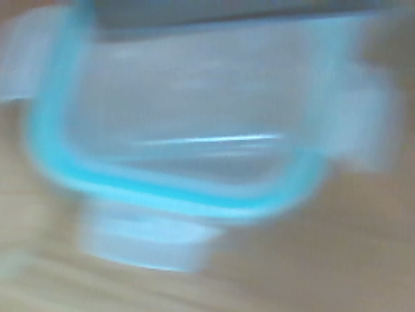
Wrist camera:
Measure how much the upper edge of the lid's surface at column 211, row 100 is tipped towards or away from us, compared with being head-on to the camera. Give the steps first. Normal (right, down, forward): x=0.10, y=-0.52, z=-0.85
Result: away by 34 degrees
